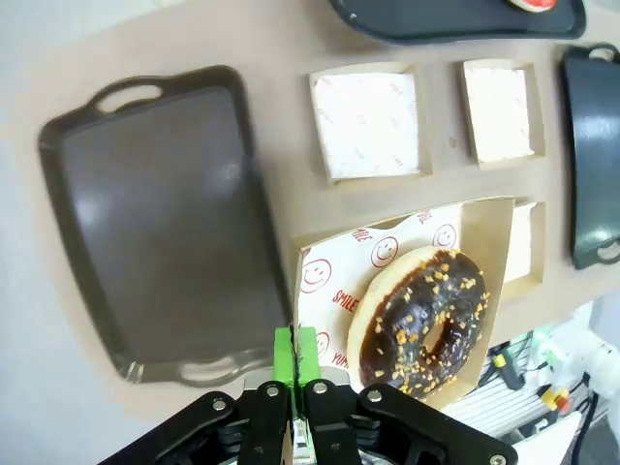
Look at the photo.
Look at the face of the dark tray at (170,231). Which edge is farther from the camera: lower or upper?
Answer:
lower
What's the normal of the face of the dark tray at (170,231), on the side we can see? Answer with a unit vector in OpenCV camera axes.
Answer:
x=0.11, y=0.25, z=-0.96
